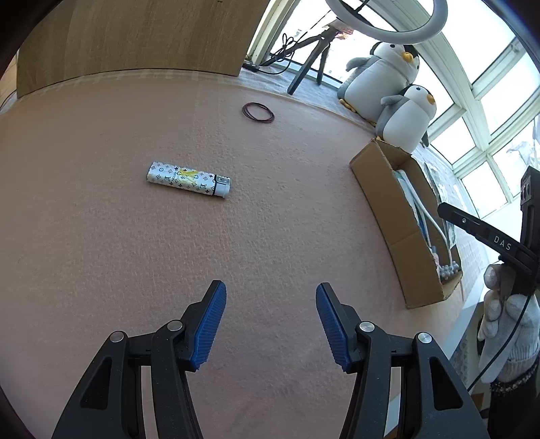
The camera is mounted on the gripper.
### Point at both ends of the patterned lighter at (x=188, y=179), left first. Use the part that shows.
(x=148, y=170) and (x=229, y=189)

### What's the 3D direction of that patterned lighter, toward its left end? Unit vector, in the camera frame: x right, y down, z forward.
[-0.92, -0.22, -0.31]

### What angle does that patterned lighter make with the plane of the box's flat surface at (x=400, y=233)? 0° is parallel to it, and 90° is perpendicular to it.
70°

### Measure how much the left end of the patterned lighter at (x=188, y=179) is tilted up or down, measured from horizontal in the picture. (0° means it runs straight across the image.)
13° up

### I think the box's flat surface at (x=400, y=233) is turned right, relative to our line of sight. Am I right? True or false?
false

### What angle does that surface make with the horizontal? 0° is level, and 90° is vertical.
87°

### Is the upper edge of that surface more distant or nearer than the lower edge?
nearer

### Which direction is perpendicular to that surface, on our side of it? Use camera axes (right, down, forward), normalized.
[-0.90, 0.11, -0.42]

